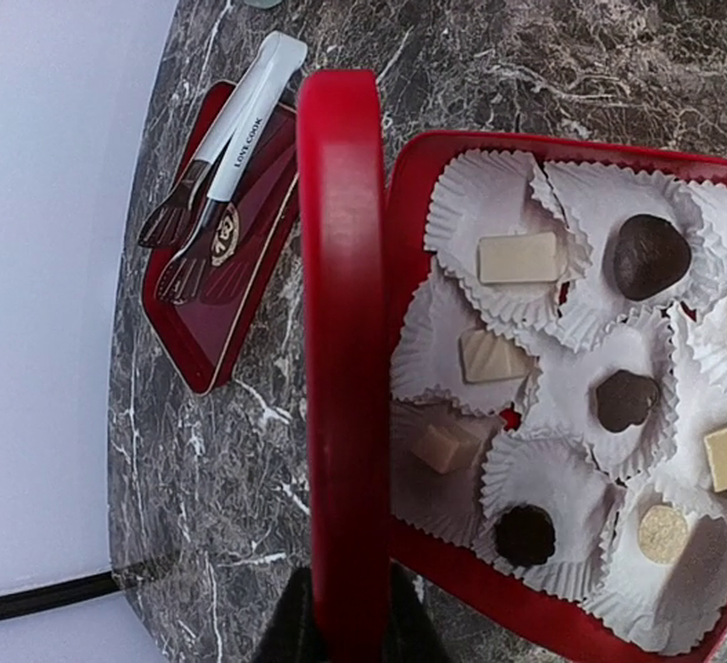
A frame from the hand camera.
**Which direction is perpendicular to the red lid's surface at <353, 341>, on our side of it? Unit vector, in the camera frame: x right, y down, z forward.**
(0.10, 0.04, -0.99)

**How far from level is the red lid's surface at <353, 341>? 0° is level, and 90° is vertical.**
46°

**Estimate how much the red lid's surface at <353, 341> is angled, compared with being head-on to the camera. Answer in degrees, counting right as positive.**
4

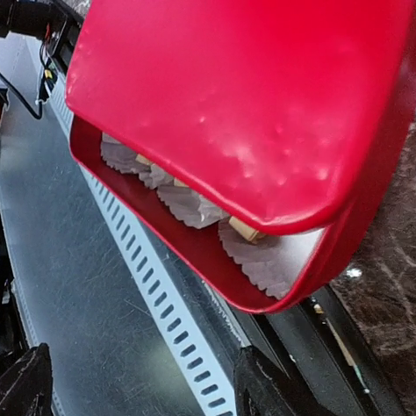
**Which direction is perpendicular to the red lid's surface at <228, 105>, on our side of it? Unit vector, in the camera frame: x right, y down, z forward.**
(-0.62, -0.02, -0.78)

